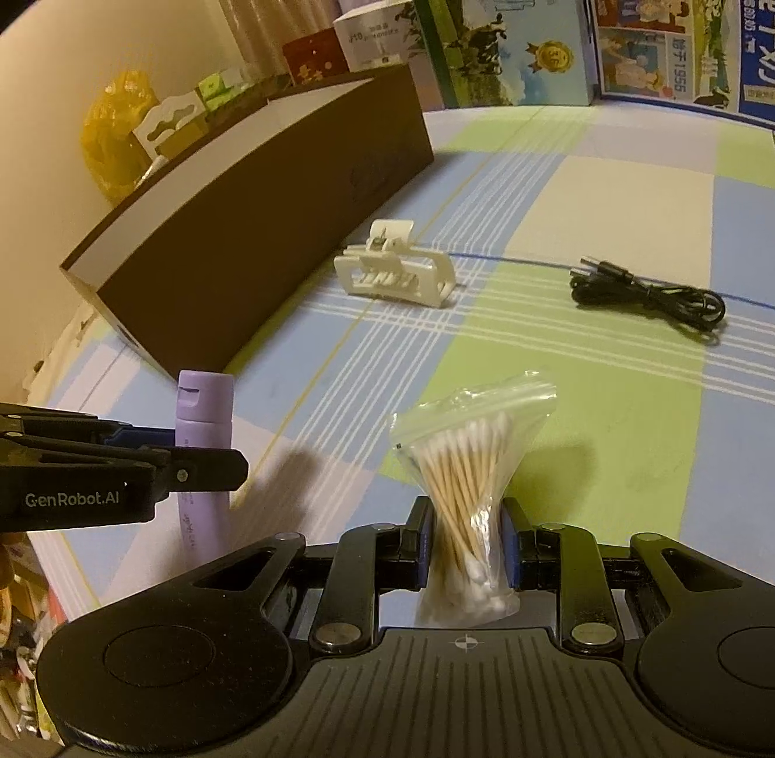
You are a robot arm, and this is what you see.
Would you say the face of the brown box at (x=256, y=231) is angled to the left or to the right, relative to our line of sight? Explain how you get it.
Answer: Normal (right, down, forward): [0.76, 0.30, -0.58]
Result: to the right
